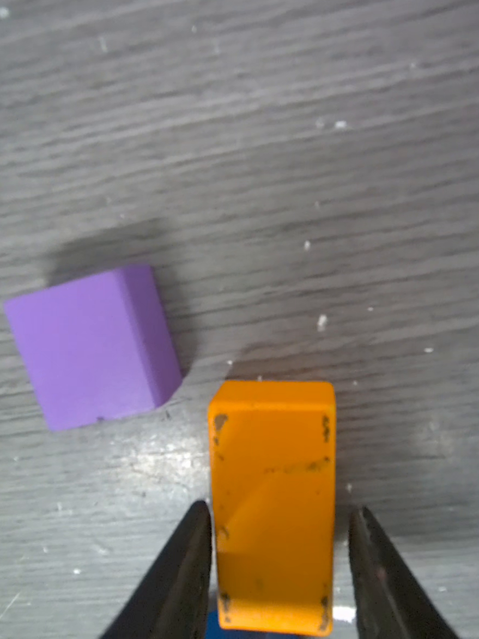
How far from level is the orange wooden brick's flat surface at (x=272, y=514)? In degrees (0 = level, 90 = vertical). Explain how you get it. Normal (right, down, forward): (-0.17, 0.18, -0.97)
Up: (-0.19, 0.22, -0.96)
Result: 3°
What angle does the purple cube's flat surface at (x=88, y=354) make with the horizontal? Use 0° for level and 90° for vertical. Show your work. Normal (right, down, forward): (-0.20, 0.20, -0.96)
Up: (-0.19, 0.22, -0.96)
Result: 1°
